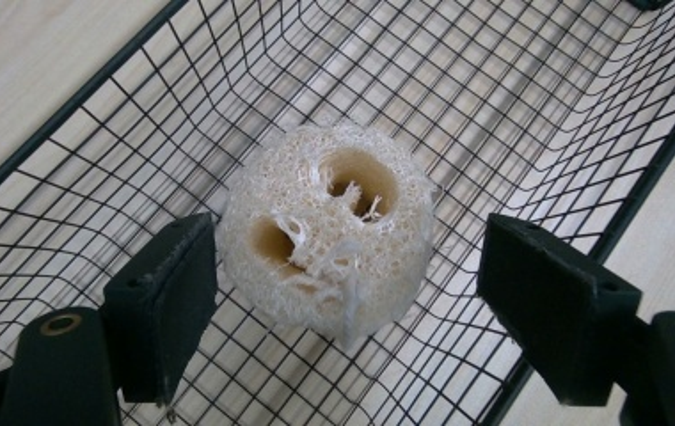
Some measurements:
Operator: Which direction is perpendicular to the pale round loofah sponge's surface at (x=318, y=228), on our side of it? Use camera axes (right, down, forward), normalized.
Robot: x=-0.02, y=-0.26, z=-0.97
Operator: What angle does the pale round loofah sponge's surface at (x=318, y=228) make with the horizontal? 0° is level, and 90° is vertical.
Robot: 9 degrees
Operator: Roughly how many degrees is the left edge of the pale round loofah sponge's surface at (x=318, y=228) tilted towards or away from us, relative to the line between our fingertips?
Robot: away by 5 degrees
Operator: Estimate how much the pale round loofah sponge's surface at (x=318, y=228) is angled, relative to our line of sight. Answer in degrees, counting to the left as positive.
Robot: 4
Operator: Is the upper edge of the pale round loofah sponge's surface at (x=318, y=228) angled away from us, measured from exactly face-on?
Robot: yes
